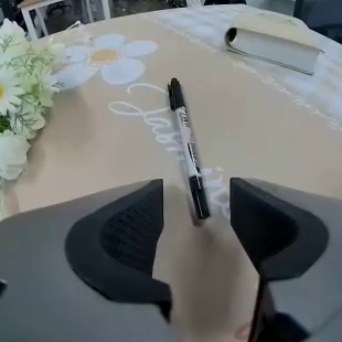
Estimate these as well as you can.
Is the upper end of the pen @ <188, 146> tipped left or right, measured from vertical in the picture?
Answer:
left
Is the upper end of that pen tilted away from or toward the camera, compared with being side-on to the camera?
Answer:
away
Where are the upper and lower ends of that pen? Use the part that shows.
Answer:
<173, 78> and <205, 219>
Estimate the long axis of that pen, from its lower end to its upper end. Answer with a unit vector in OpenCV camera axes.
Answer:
(-0.14, -0.91, 0.38)
